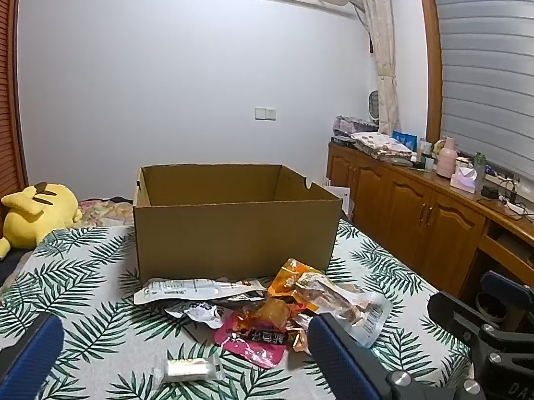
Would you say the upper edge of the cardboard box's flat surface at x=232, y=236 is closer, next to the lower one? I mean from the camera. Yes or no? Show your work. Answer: Normal (right, down, forward): x=0.36, y=0.37, z=-0.86
Result: yes
